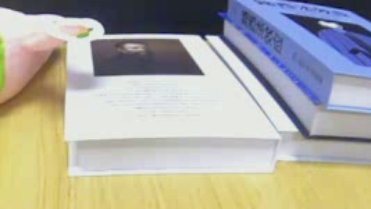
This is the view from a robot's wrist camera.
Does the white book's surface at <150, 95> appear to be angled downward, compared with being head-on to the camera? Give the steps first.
Normal (right, down, forward): x=0.08, y=-0.87, z=-0.48
Result: No
